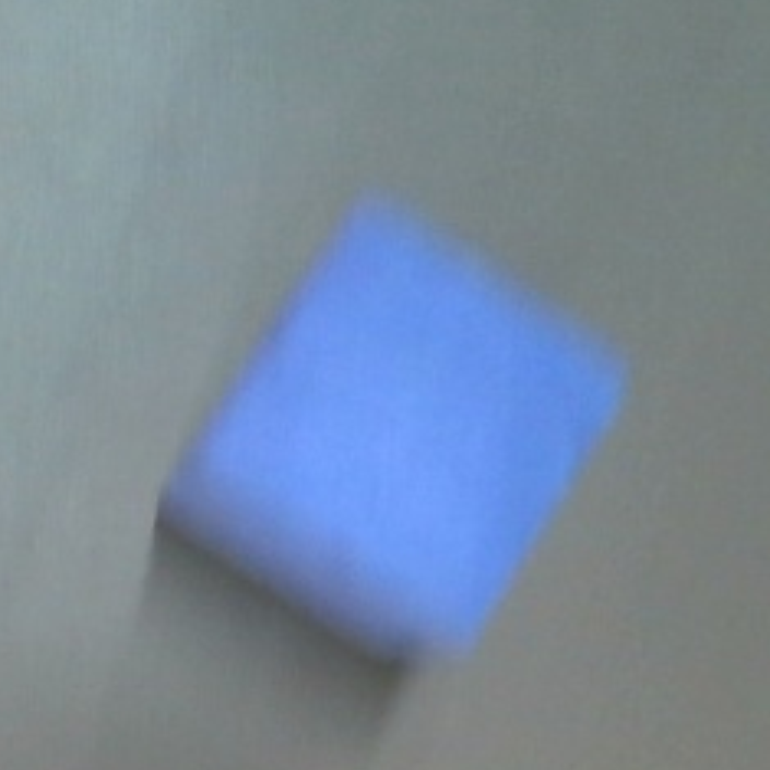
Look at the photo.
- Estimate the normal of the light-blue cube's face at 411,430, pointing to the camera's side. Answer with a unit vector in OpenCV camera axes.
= [0.27, -0.16, -0.95]
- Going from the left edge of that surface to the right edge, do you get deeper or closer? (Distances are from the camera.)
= deeper
